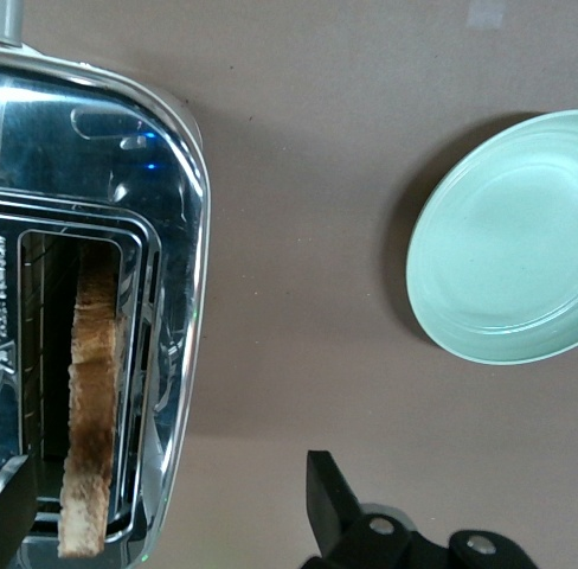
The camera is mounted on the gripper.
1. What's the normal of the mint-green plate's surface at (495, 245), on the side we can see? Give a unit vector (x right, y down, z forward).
[0.23, 0.40, -0.89]
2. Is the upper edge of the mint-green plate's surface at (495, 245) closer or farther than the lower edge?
closer
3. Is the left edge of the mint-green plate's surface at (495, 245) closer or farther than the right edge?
closer
